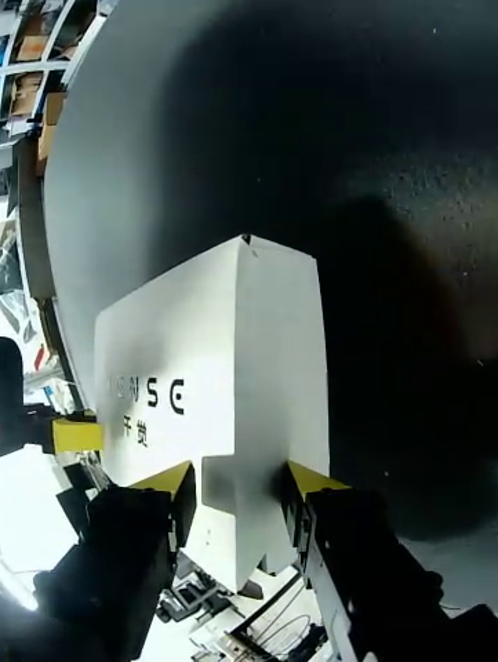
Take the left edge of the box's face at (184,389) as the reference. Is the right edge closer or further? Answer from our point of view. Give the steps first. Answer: Normal (right, down, forward): (-0.72, -0.04, -0.69)
Result: Closer
